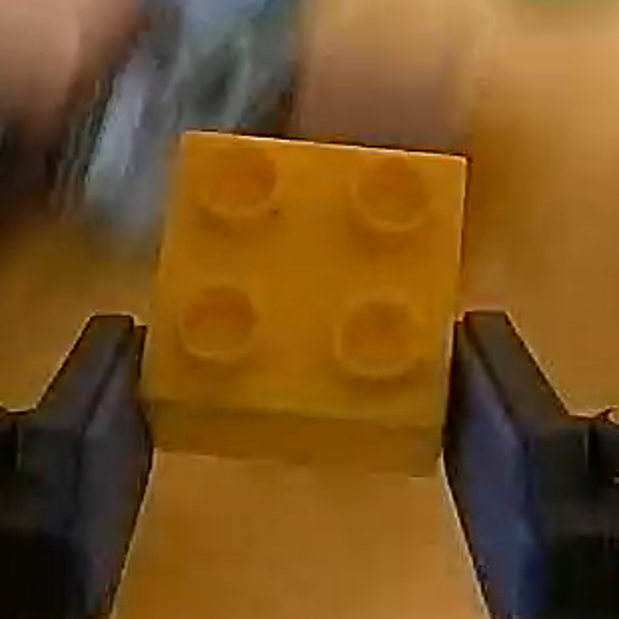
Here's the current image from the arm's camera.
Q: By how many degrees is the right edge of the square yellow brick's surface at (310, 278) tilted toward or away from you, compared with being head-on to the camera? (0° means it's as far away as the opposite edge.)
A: Away by 2°.
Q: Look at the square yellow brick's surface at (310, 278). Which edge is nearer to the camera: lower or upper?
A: Lower.
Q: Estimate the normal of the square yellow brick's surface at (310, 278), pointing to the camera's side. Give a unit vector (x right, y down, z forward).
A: (0.04, -0.35, -0.94)
